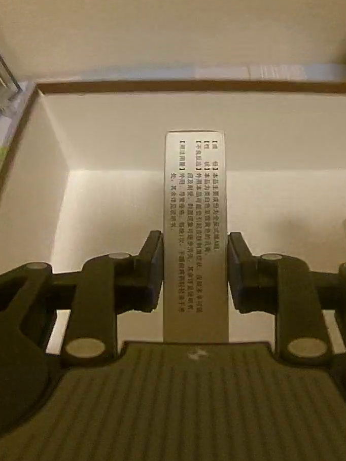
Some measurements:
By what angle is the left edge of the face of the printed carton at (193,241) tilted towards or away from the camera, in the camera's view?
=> 4° towards
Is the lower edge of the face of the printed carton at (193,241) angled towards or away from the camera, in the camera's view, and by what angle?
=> 4° towards
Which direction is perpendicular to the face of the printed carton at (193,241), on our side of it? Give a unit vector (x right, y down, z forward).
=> [0.01, -0.11, -0.99]
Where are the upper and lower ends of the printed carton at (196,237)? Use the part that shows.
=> (197,130) and (195,342)
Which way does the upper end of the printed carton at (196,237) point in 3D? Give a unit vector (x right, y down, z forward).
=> [0.02, -0.99, 0.11]
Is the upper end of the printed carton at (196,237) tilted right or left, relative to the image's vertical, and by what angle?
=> 1° right
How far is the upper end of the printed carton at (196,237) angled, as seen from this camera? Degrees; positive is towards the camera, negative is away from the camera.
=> -6
